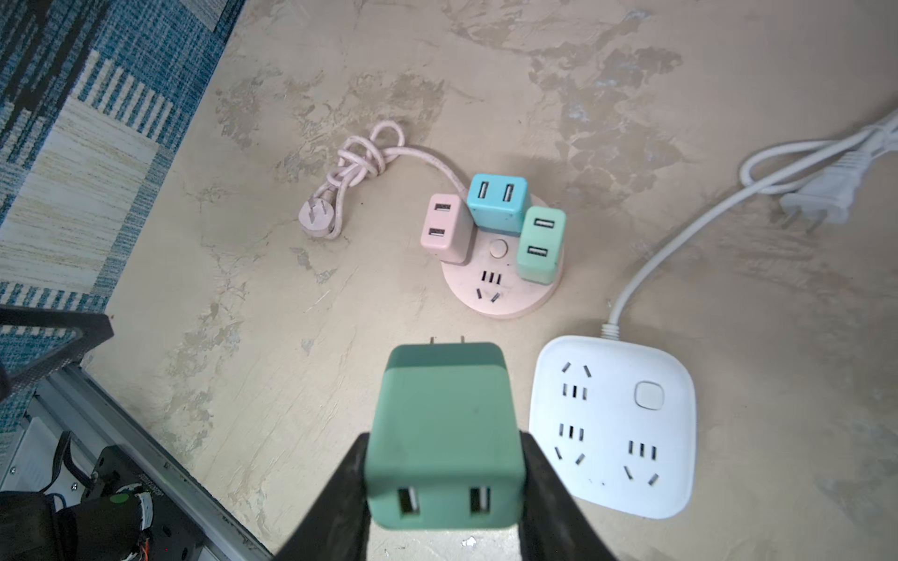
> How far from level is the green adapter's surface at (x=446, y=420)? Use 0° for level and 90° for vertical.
46 deg
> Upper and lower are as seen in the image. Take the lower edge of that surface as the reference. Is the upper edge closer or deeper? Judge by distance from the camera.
deeper
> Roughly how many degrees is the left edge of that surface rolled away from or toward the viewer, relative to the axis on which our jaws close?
2 deg away from the viewer
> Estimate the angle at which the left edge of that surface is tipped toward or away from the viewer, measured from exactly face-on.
2 deg away from the viewer
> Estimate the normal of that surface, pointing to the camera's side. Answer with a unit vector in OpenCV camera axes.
(-0.03, -0.83, -0.55)
